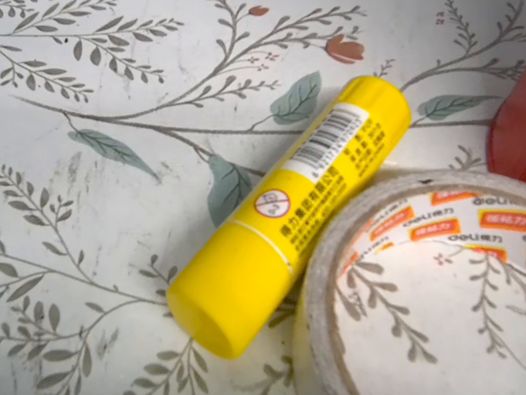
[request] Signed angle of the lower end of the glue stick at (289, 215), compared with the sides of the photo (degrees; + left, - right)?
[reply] 39
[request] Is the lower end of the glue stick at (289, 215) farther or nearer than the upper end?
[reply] nearer
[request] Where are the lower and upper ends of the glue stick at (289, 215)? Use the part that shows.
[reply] (192, 336) and (393, 85)
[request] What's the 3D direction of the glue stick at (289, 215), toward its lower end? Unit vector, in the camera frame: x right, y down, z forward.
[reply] (-0.57, 0.64, -0.52)
